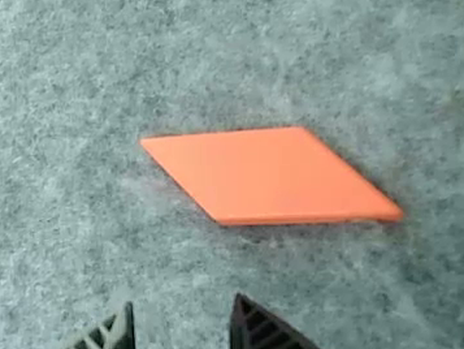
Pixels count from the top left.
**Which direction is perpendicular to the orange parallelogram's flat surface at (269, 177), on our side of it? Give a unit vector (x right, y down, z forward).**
x=-0.25, y=-0.24, z=-0.94

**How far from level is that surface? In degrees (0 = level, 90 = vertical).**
2 deg

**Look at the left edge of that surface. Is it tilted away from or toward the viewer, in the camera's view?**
away

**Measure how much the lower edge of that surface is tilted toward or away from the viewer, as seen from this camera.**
toward by 14 deg

